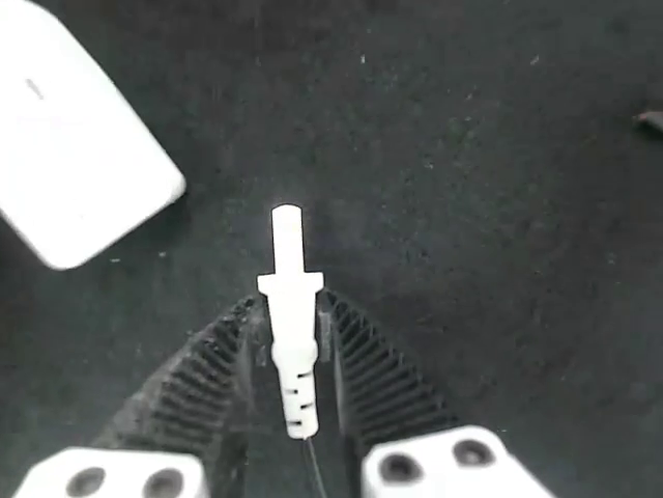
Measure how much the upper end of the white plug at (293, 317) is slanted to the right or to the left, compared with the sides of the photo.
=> 5 degrees to the left
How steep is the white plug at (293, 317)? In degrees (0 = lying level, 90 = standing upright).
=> 2 degrees
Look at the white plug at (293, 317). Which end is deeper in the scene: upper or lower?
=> the lower end
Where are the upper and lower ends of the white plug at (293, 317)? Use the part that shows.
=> (284, 205) and (303, 438)
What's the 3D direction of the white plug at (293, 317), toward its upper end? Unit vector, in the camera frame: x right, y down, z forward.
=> (-0.06, -0.97, -0.24)
